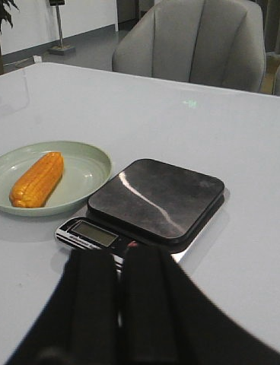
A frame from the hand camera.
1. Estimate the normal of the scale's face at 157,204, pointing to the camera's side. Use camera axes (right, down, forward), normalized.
x=-0.02, y=-0.84, z=-0.55
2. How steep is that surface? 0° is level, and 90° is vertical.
1 degree
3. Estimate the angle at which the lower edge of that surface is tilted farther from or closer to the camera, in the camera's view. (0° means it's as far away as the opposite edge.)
54 degrees closer
